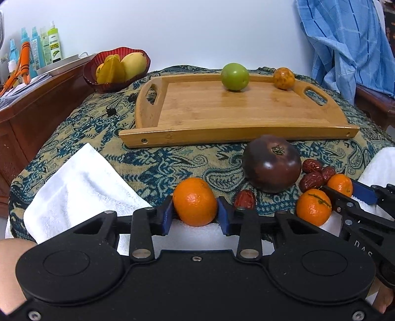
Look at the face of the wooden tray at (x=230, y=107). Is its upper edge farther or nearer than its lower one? Farther.
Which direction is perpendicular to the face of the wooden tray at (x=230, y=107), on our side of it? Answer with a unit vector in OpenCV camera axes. (-0.02, -0.76, -0.65)
